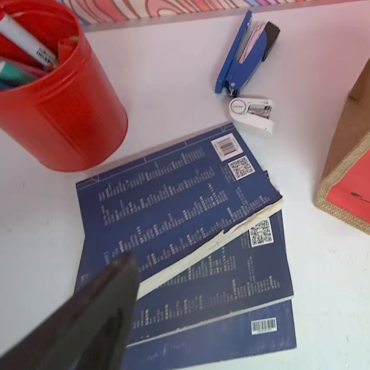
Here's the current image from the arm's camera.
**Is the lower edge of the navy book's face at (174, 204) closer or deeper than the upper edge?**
Closer

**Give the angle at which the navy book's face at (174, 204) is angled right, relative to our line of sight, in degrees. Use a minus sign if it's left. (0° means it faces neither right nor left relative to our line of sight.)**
-8

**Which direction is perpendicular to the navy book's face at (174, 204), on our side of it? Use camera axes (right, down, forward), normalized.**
(-0.10, -0.53, -0.84)

